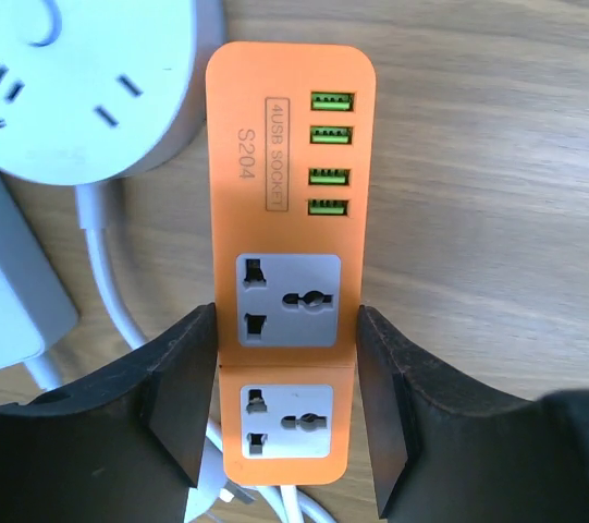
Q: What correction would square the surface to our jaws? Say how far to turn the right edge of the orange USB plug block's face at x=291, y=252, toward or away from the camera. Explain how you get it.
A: Normal (right, down, forward): x=0.01, y=0.30, z=-0.95
Line between the fingertips: x=1.00, y=-0.01, z=-0.03
Result: turn it toward the camera by 2°
